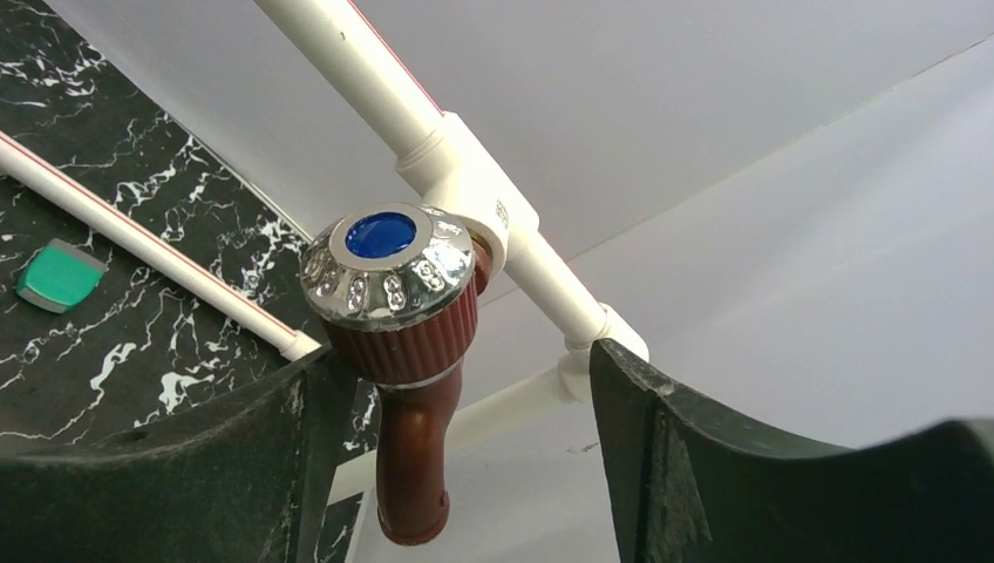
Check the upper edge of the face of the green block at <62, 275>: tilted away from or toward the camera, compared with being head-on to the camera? away
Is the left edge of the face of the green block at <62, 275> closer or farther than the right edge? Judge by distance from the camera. closer
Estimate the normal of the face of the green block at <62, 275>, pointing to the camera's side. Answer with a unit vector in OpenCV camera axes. (0.81, -0.37, -0.45)
